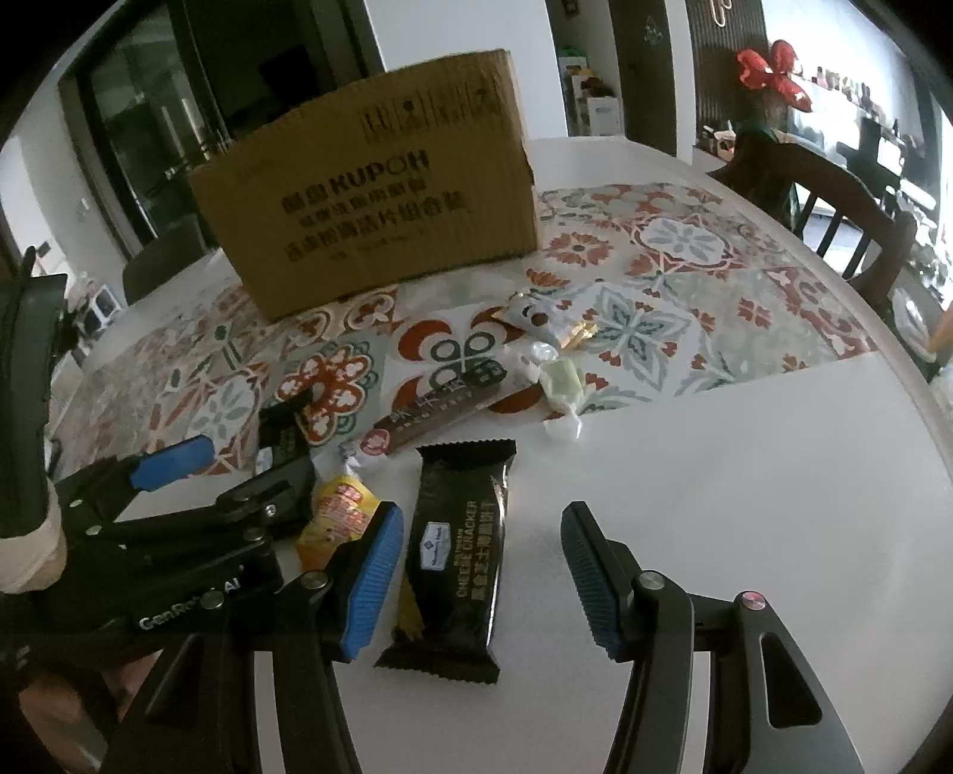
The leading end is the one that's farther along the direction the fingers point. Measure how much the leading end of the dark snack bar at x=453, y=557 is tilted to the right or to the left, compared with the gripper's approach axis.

to the right by 4°

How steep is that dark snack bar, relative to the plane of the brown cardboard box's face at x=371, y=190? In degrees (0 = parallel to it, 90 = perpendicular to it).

82°

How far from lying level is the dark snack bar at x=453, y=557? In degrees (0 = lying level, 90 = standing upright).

2°

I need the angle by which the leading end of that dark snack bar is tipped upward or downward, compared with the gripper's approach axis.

upward by 36°

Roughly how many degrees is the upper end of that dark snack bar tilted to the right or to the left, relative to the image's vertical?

to the right by 6°

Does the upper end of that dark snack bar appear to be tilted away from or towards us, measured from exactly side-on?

away from us

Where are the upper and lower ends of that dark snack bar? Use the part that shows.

x=466, y=434 and x=442, y=679

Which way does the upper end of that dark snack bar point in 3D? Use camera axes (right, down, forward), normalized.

x=0.07, y=-0.73, z=0.68

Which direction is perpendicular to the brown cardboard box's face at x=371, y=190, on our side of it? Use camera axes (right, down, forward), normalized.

x=0.06, y=0.75, z=-0.65

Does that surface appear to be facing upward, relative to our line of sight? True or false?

false

